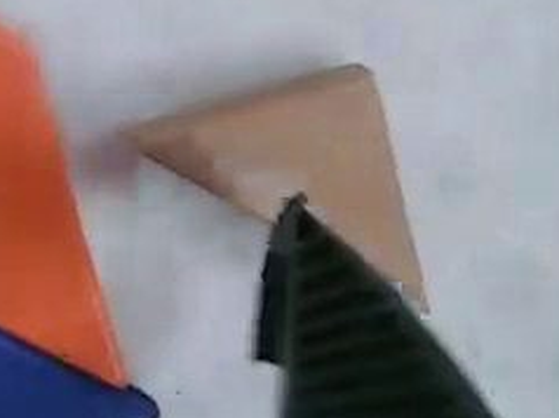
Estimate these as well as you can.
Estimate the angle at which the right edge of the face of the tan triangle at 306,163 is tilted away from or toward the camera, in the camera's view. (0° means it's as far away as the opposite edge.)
19° away
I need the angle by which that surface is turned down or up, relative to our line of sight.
16° down
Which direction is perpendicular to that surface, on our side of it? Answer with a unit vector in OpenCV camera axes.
(0.30, 0.30, -0.91)
